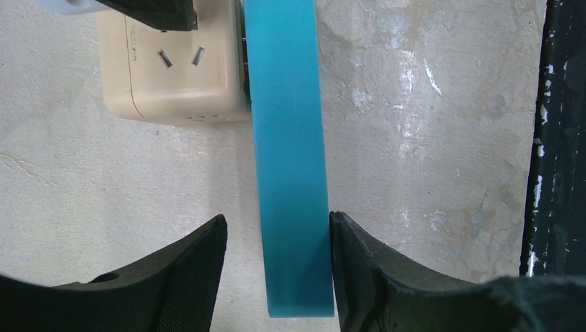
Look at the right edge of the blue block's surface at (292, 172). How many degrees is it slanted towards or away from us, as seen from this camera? Away by 1°.
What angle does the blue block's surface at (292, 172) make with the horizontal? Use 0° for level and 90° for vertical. 4°.
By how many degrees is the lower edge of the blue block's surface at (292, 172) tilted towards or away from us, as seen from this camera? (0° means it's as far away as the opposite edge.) Away by 4°.
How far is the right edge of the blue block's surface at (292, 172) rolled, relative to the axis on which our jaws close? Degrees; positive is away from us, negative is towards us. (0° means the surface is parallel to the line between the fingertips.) 2
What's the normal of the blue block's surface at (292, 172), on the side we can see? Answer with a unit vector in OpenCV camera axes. (0.03, 0.05, -1.00)
